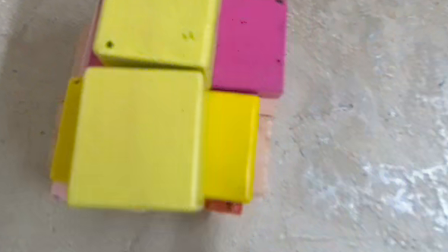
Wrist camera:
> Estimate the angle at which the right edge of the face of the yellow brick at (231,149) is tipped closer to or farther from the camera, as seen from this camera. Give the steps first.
Normal (right, down, forward): (0.02, -0.10, -0.99)
Result: farther by 2 degrees
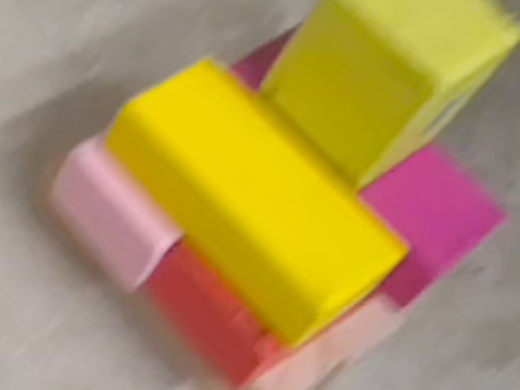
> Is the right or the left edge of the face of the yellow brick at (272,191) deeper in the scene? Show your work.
Normal (right, down, forward): (0.44, -0.61, -0.66)
Result: right
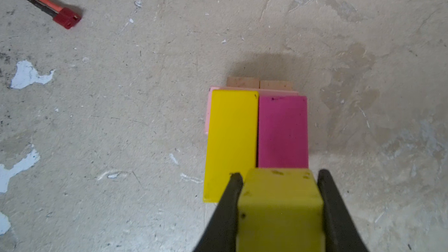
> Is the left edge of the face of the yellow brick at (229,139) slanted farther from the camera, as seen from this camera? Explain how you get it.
Normal (right, down, forward): (-0.19, 0.08, -0.98)
Result: yep
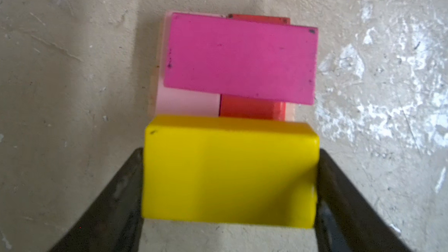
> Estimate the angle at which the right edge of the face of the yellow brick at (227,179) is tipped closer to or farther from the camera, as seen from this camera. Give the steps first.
Normal (right, down, forward): (-0.04, 0.33, -0.94)
Result: closer by 2 degrees
